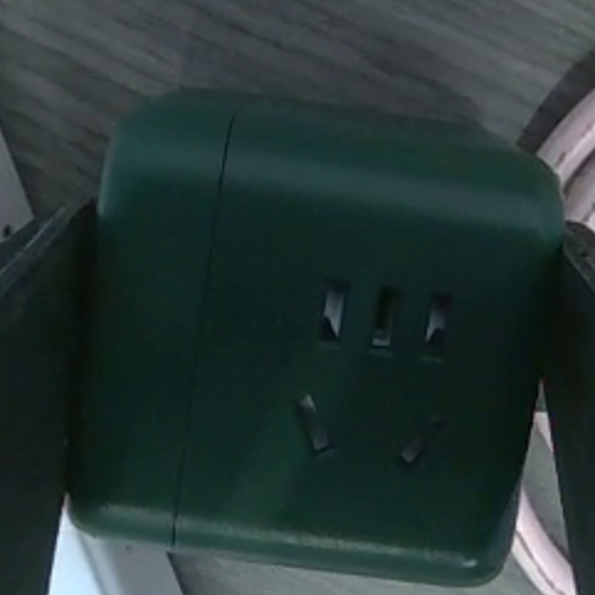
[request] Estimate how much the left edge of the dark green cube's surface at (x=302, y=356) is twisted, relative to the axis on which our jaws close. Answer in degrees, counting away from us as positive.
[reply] -1
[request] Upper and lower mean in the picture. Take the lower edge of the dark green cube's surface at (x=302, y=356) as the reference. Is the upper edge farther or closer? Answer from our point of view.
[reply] closer
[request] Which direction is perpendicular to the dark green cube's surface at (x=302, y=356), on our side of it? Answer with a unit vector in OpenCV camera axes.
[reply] (-0.02, 0.19, -0.98)
